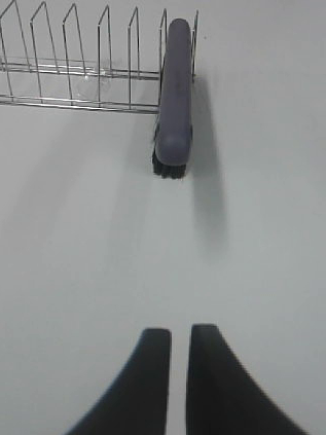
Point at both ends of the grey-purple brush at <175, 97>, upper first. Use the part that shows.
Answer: <179, 19> and <172, 169>
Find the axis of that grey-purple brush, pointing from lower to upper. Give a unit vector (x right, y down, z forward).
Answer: x=0.04, y=-0.62, z=0.79
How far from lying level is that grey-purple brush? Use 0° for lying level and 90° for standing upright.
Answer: 6°
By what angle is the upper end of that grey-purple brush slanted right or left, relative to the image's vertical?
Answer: Right by 2°
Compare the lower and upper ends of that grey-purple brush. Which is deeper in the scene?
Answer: Upper
